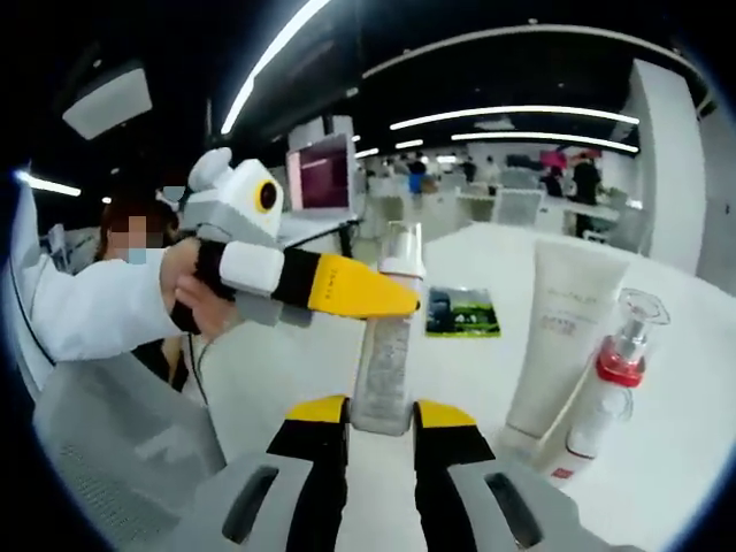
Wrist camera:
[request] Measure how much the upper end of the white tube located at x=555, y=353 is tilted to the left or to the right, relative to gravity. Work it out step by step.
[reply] Ends: upper x=574, y=245; lower x=513, y=454
Axis, lower to upper (right, down, forward): [-0.13, -0.95, -0.29]
Up: [-0.12, -0.92, -0.38]
Result: left by 4 deg
